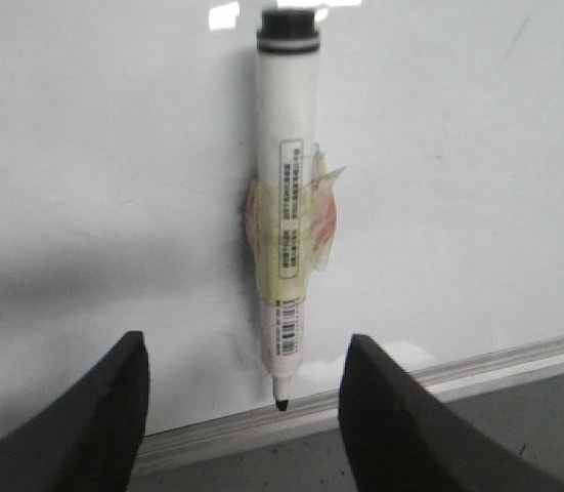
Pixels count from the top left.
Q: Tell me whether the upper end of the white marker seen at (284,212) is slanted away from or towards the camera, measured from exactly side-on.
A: towards
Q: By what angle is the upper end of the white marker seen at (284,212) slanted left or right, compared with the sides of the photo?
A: 1 degree right
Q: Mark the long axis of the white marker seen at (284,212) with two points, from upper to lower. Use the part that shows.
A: (289,9) and (280,410)
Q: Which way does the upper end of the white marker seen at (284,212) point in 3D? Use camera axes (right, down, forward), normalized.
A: [0.02, -0.83, -0.55]
